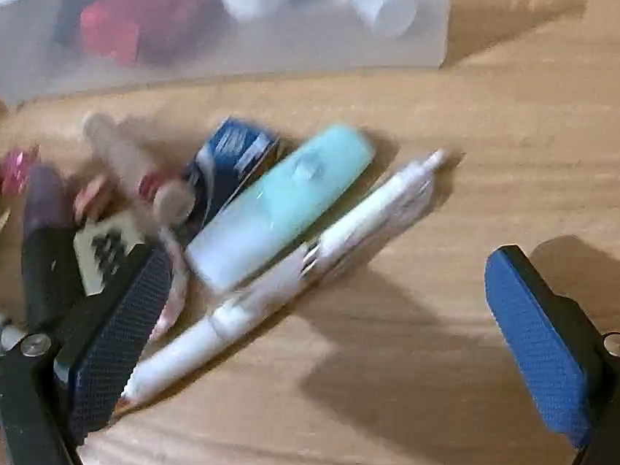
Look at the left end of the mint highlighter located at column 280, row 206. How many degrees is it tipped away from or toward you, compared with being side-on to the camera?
7° toward
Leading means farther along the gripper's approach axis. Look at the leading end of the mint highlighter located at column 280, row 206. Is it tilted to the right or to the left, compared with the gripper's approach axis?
Right
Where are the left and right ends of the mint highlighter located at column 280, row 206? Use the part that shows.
column 197, row 280 and column 362, row 131
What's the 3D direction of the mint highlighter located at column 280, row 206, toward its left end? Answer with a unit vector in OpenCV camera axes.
[-0.72, 0.68, -0.13]
